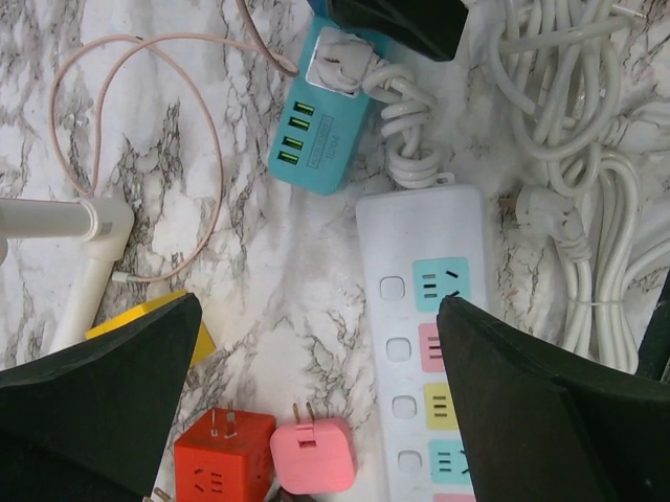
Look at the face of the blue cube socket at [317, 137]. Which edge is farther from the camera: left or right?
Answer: left
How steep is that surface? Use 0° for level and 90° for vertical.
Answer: 6 degrees
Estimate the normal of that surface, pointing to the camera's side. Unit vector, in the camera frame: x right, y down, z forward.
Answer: (-0.11, 0.09, -0.99)
